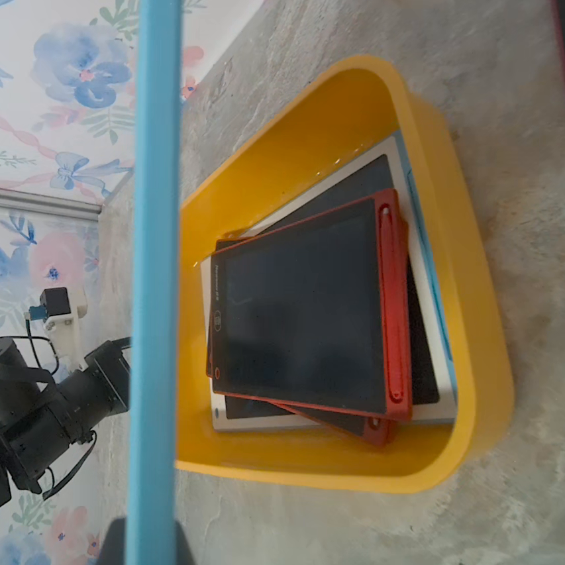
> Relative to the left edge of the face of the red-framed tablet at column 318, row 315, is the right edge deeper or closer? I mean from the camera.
closer
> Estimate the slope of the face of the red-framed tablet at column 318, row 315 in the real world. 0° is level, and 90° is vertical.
2°
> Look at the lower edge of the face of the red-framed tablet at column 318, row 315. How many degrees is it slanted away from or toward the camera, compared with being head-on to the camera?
1° toward
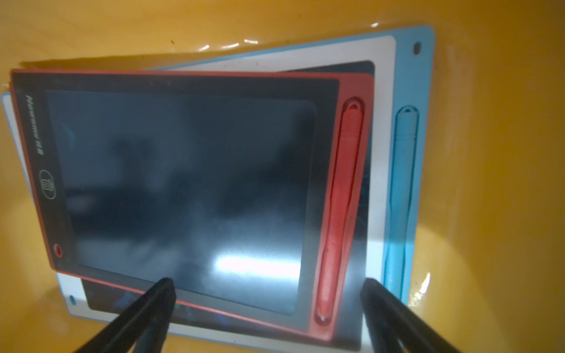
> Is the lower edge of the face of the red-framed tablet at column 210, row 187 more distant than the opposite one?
yes
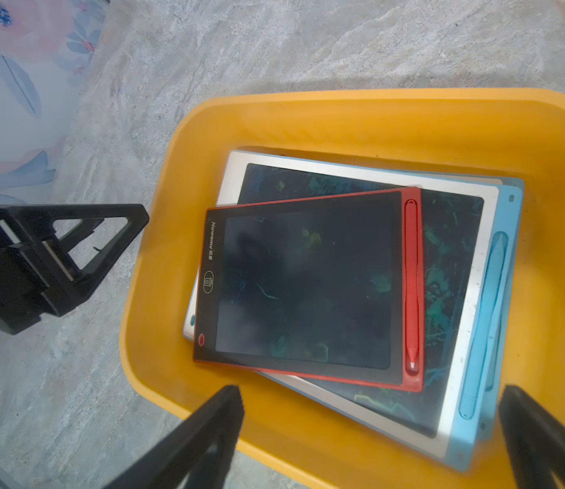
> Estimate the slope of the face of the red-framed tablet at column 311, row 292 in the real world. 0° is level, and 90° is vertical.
2°
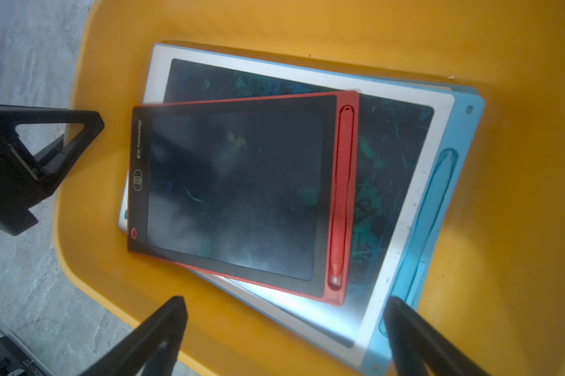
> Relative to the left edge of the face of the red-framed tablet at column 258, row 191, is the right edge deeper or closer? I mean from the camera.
closer
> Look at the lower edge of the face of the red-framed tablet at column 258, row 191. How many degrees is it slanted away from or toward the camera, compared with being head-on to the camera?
5° away
